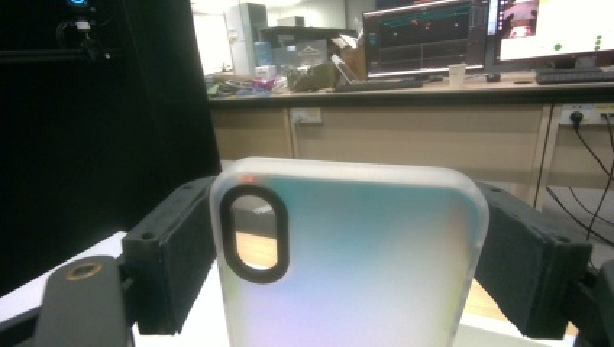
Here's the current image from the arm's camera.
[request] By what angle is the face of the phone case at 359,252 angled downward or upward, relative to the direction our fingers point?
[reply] 4° down
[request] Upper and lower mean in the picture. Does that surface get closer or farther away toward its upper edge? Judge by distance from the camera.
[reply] closer
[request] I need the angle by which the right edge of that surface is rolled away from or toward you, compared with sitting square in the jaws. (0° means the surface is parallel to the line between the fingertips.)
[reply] 4° toward
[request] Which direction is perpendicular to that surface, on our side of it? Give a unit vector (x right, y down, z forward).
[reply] [-0.07, 0.37, -0.93]
